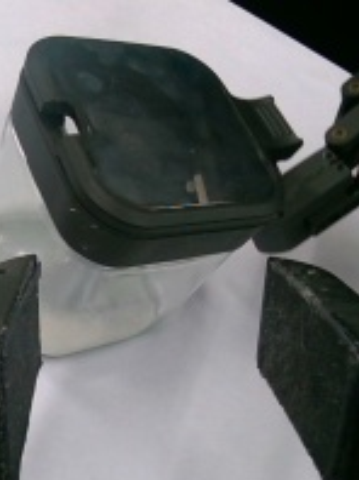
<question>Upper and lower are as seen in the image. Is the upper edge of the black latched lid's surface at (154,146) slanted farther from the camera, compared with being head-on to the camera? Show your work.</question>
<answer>Normal (right, down, forward): x=0.45, y=-0.53, z=-0.72
Result: Yes.</answer>
